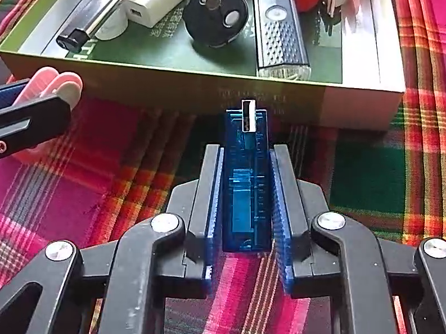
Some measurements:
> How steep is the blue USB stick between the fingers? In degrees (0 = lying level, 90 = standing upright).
9 deg
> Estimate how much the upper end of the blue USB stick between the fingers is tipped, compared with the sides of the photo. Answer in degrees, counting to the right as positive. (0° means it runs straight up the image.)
1
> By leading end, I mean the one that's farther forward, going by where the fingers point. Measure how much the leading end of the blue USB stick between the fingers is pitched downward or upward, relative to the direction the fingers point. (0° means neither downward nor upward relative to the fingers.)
42 deg up
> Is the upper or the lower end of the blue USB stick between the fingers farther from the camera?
Upper
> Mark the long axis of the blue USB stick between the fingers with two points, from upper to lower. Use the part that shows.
(248, 100) and (246, 251)
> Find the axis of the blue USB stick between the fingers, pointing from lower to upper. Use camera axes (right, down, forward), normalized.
x=0.04, y=-0.96, z=0.28
